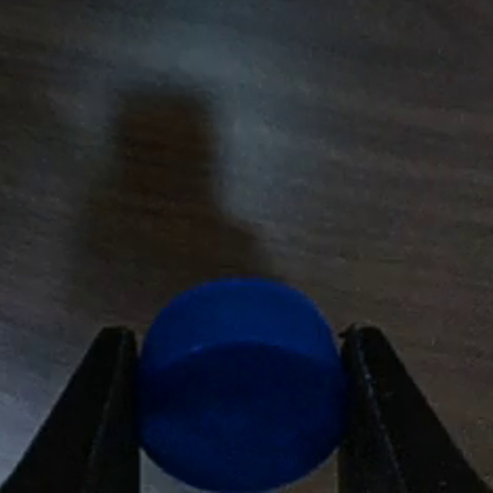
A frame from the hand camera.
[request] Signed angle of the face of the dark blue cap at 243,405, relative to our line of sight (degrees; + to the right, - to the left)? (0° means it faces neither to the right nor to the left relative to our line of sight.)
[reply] 3
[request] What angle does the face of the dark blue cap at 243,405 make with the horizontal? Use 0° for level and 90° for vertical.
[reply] 13 deg.
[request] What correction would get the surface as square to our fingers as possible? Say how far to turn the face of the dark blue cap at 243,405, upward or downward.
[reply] Turn it down by 21 deg.
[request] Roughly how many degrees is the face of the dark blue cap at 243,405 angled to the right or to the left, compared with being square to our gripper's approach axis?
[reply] Right by 2 deg.
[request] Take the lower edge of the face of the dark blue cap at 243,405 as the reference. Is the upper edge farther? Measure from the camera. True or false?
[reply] False.
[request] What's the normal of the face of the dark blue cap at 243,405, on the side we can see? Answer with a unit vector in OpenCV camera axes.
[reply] x=0.04, y=0.39, z=-0.92
